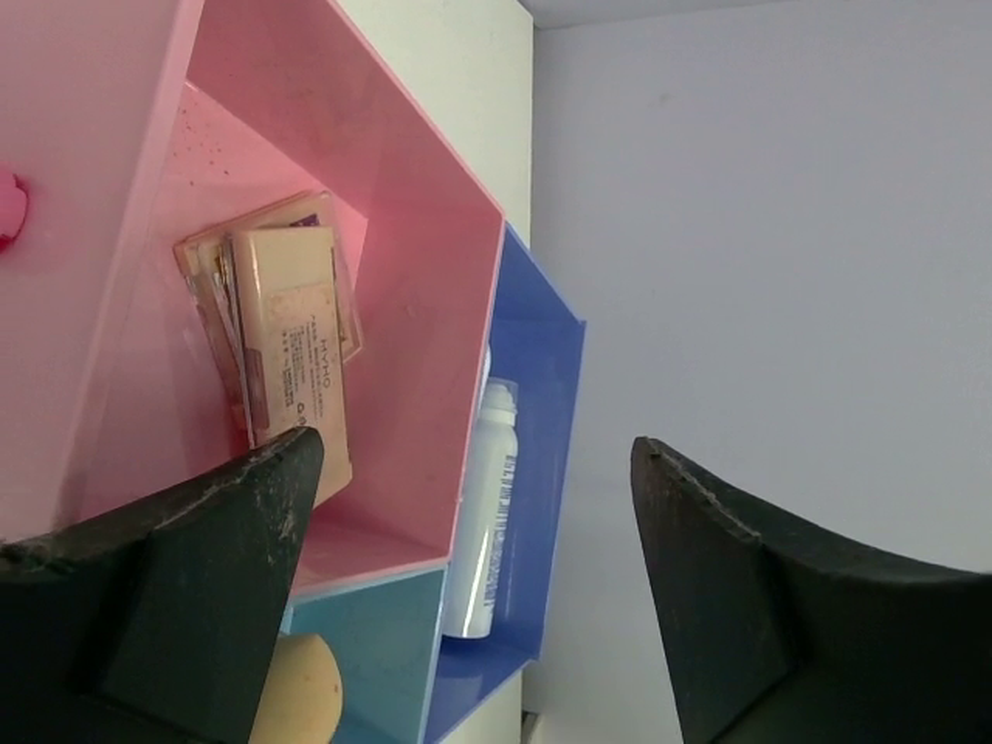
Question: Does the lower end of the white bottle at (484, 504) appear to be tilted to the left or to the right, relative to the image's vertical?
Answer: left

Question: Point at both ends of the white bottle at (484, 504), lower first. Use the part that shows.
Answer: (465, 638) and (502, 379)

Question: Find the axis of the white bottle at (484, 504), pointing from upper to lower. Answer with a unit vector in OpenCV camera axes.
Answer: (-0.14, 0.97, -0.19)

